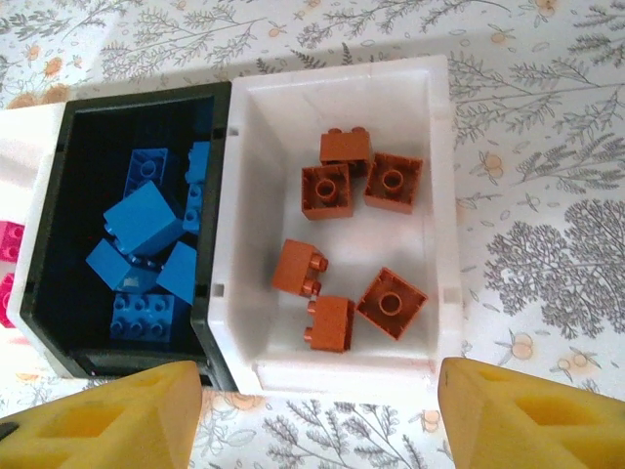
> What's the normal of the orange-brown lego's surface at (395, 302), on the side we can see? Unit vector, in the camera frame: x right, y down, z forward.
x=-0.28, y=-0.20, z=-0.94
